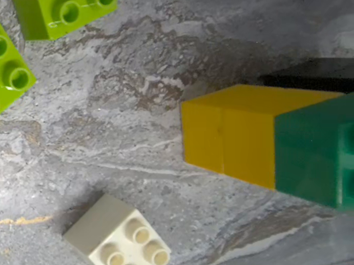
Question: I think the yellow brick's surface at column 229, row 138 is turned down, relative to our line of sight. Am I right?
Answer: Yes

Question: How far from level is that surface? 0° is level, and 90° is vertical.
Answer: 84 degrees

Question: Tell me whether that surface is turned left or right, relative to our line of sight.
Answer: Left

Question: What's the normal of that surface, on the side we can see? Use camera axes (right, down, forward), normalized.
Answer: [-0.76, 0.22, -0.61]

